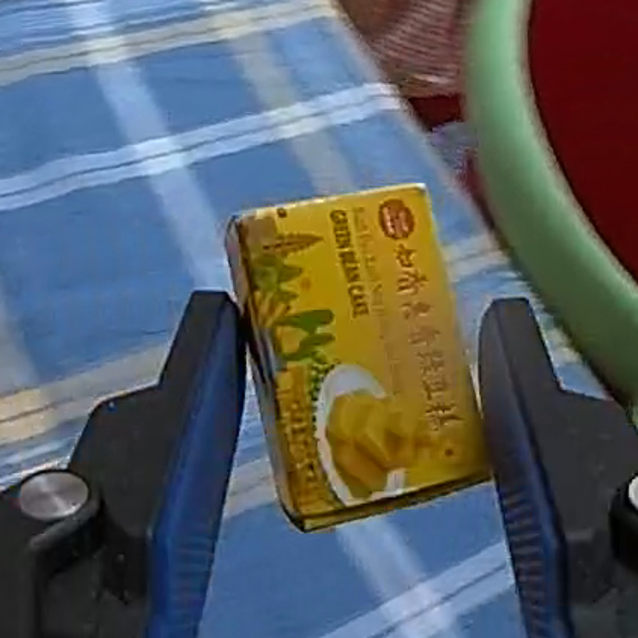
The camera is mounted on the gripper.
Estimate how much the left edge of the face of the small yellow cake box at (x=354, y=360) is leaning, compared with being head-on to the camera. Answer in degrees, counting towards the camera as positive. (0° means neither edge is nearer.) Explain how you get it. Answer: Normal (right, down, forward): [0.11, -0.13, -0.99]
Result: 9
